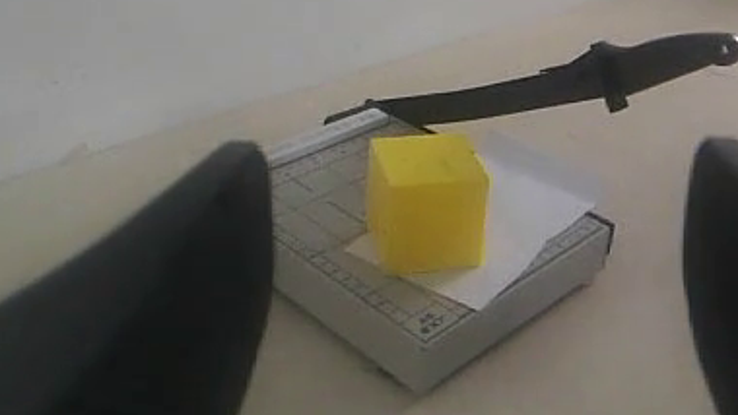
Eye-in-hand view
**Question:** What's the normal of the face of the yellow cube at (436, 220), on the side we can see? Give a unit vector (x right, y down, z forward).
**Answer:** (0.19, 0.51, -0.84)

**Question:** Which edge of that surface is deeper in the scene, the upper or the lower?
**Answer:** Lower.

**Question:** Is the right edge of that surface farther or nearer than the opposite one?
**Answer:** Farther.

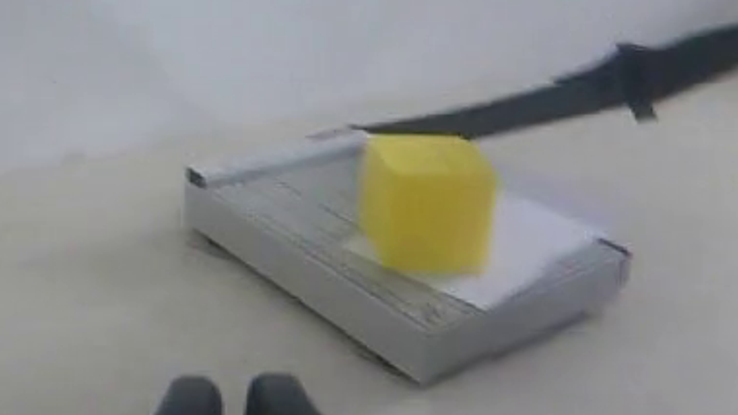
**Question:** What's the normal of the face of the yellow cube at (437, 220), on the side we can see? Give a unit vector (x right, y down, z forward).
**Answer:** (0.21, 0.41, -0.89)

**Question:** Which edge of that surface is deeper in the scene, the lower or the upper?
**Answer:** Lower.

